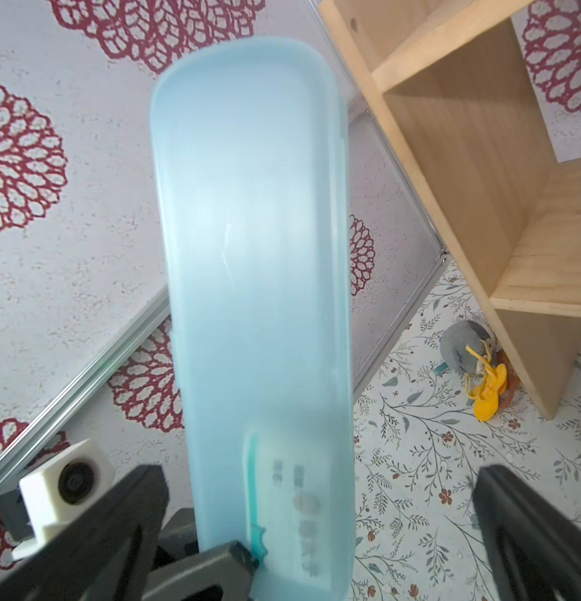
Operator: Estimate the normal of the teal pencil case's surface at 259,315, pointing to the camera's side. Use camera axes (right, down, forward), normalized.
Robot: (-0.34, 0.19, -0.92)
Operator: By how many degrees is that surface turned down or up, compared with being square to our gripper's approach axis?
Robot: 16 degrees up
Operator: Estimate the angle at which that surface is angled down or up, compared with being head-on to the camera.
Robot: 15 degrees down
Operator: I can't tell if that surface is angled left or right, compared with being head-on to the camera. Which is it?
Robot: Left
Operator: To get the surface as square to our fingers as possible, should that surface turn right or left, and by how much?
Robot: Turn it 15 degrees right
